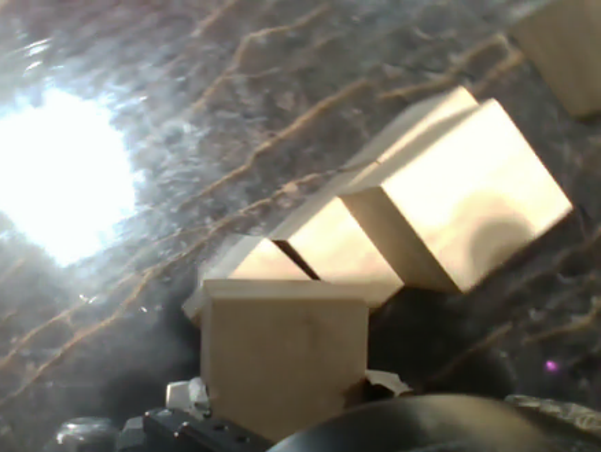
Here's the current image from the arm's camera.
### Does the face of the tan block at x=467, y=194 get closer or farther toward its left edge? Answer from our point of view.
closer

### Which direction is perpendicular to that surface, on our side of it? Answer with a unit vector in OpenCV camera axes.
x=0.23, y=-0.04, z=-0.97

